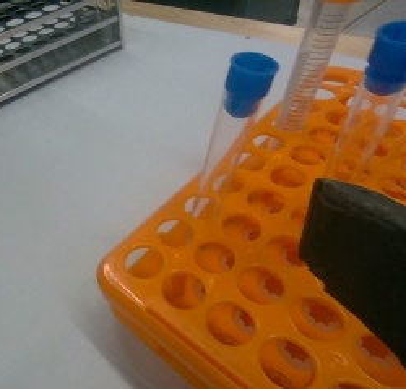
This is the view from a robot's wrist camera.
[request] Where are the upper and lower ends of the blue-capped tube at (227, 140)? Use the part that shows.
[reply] (257, 53) and (200, 218)
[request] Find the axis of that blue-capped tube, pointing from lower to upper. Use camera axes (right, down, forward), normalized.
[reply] x=0.20, y=-0.64, z=-0.74
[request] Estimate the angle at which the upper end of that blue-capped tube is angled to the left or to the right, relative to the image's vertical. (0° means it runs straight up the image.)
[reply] 19 degrees to the right
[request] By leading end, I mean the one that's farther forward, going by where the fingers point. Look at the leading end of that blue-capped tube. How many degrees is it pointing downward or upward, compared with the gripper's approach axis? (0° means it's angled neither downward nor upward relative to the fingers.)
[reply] 58 degrees downward
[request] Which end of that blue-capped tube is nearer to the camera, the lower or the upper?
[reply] the upper end
